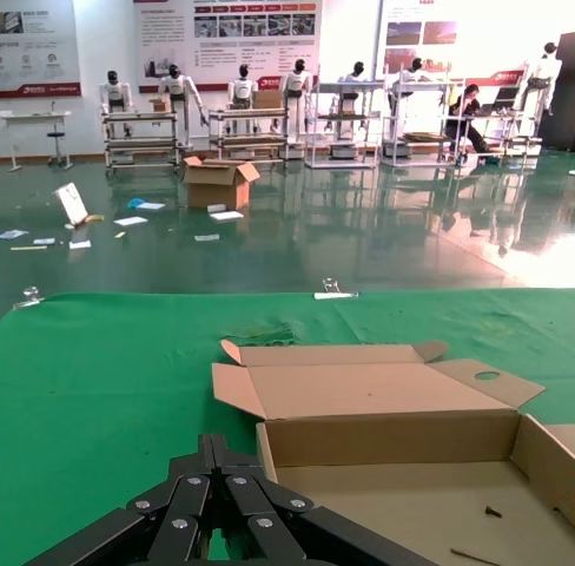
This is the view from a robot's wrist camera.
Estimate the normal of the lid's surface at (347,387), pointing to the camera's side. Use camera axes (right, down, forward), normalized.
[0.02, -0.98, -0.18]

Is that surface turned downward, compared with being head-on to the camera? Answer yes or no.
no

